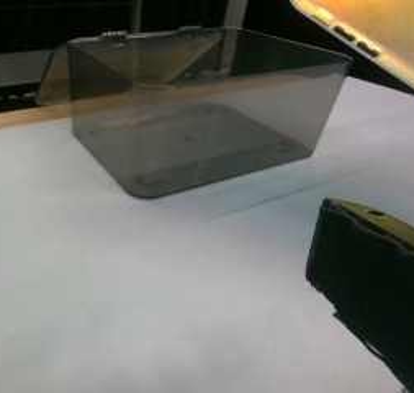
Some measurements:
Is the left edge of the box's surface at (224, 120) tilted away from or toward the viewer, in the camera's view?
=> toward
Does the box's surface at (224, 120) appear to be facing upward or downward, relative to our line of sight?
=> down
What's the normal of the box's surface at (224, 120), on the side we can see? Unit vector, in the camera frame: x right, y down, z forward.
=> [0.60, 0.54, -0.59]
